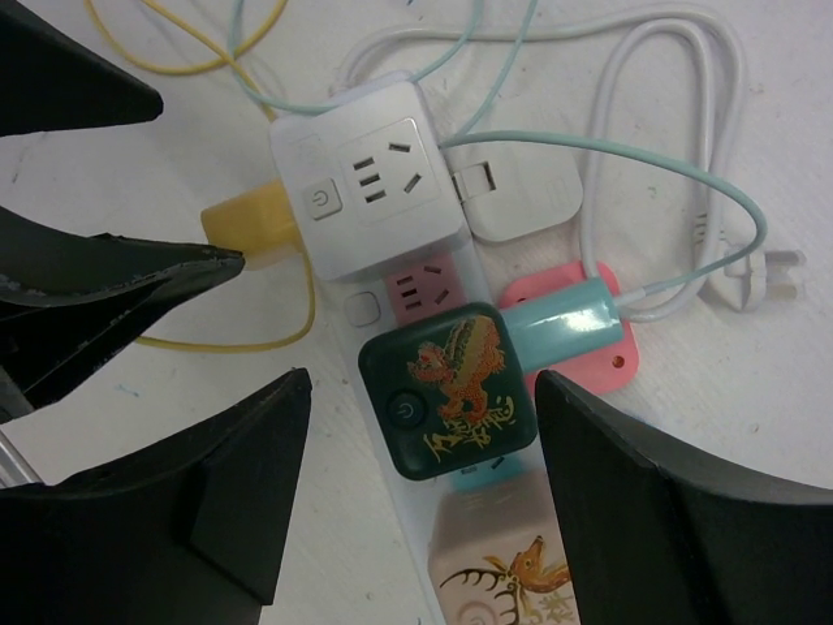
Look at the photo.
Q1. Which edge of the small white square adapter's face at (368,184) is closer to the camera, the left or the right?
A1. Right.

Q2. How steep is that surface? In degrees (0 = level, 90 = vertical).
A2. 0°.

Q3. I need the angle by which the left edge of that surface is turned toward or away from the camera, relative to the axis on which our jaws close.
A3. 7° away.

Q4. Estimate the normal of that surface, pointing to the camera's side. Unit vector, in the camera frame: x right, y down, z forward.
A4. (-0.14, 0.05, -0.99)

